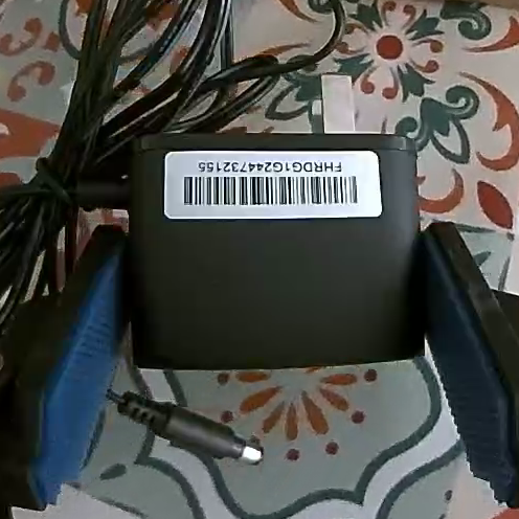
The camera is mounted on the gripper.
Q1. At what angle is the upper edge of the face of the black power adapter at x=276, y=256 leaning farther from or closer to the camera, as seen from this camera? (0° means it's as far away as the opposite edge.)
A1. Farther by 3°

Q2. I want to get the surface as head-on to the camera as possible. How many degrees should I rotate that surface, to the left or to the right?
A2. Turn it left by 6°

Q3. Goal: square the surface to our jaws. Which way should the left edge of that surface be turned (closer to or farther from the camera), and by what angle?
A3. Turn it farther from the camera by 5°

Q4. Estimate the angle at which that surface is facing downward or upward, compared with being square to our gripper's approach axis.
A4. Up by 34°

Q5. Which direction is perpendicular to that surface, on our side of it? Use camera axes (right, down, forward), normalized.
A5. [0.07, -0.05, -1.00]

